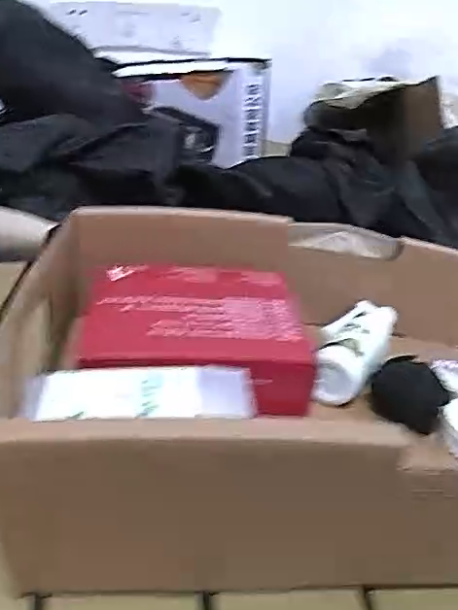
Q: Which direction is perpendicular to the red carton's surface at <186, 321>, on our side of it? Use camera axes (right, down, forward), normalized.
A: x=0.13, y=-0.89, z=-0.43
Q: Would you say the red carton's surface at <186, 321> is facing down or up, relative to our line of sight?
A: up
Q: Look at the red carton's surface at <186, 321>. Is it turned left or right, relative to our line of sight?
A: right
